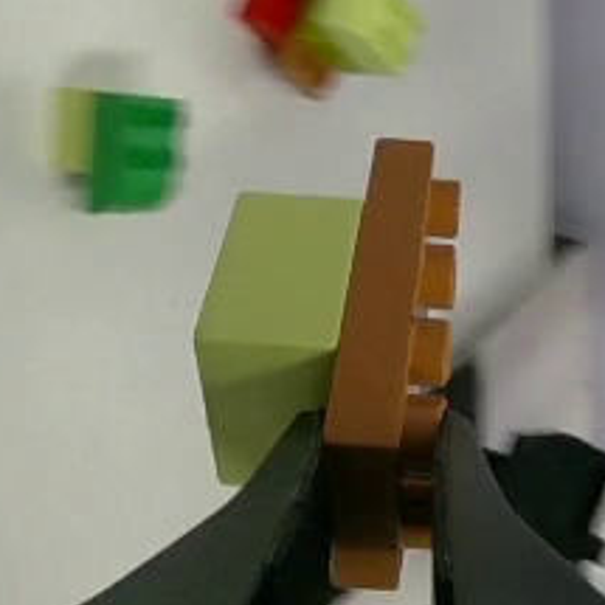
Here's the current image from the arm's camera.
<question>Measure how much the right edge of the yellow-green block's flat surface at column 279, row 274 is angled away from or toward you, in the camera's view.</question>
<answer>9 degrees toward me</answer>
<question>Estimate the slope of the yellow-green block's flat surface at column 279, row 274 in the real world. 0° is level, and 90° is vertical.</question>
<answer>79 degrees</answer>
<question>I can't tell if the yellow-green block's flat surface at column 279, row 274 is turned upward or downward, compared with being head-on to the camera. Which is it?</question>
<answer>upward</answer>
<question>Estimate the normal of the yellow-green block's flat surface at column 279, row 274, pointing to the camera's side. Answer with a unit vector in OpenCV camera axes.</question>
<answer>(-0.10, -0.71, -0.69)</answer>
